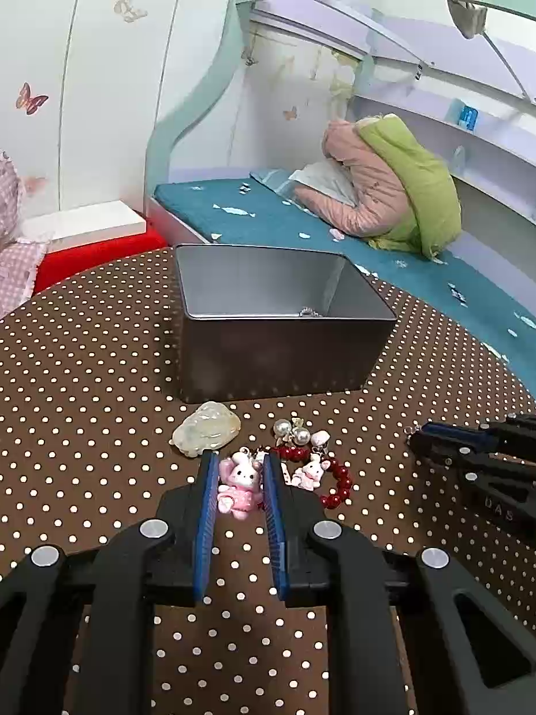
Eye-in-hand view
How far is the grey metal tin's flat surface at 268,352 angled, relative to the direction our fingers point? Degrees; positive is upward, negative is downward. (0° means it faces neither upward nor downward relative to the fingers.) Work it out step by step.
Normal (right, down, forward): (0.28, 0.68, -0.68)
Fingers: (-0.09, -0.22, 0.97)
Result: -31

